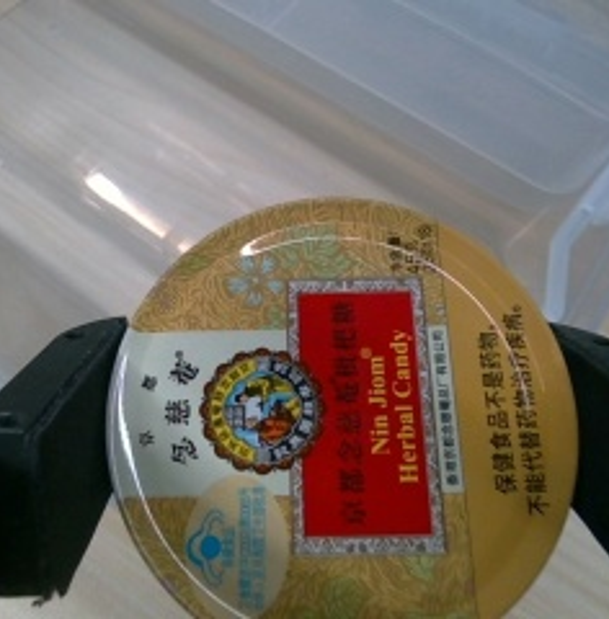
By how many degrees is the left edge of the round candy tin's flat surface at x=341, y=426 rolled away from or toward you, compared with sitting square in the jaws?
0°
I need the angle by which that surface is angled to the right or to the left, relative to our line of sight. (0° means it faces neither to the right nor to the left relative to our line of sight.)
right by 7°
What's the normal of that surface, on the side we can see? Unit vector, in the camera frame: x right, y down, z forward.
[0.05, -0.25, -0.97]
